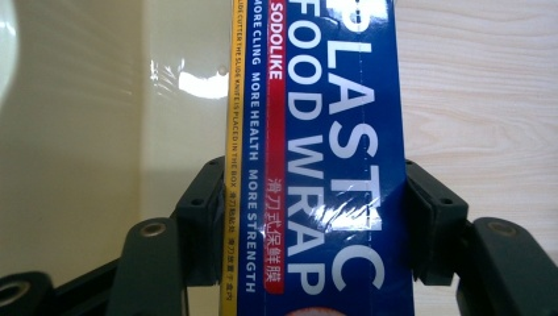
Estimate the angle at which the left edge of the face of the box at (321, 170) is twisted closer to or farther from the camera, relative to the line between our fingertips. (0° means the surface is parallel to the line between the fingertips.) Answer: closer to the camera by 3°
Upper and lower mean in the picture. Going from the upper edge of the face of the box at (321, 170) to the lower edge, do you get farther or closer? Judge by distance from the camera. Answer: closer
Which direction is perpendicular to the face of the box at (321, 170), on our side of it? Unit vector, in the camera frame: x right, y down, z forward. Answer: x=0.05, y=-0.19, z=-0.98
